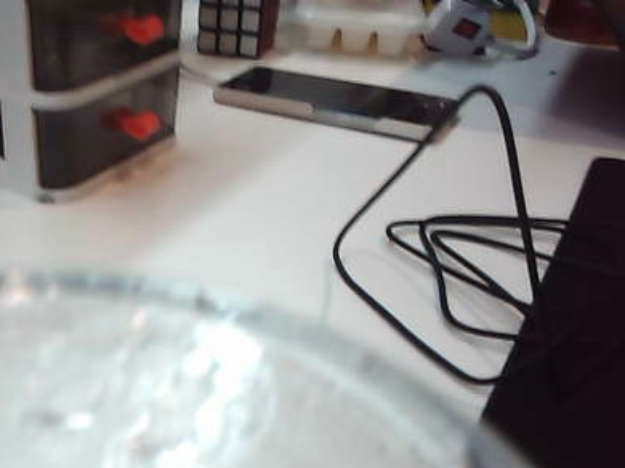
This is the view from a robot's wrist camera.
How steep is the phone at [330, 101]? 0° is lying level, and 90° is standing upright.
0°
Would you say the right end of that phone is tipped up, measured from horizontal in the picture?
no
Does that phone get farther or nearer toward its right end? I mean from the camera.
nearer
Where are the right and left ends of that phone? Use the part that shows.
[451, 121] and [215, 82]
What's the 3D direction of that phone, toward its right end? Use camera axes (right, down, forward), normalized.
x=0.95, y=0.25, z=-0.19
